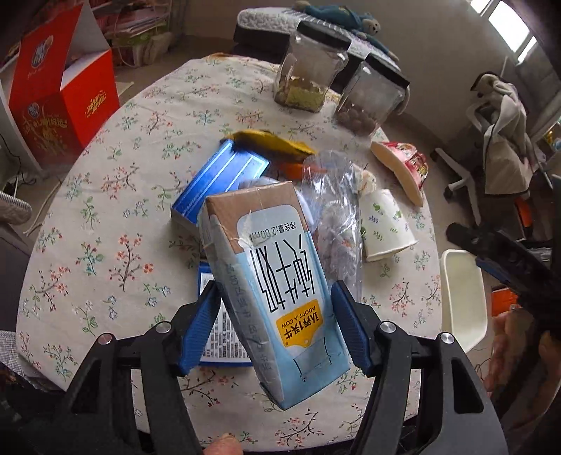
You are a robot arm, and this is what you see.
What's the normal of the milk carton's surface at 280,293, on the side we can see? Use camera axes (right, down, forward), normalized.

(0.45, -0.19, -0.87)

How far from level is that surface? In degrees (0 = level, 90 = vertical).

15 degrees

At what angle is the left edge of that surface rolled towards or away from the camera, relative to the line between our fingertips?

towards the camera by 25 degrees

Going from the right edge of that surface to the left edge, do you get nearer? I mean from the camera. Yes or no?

yes

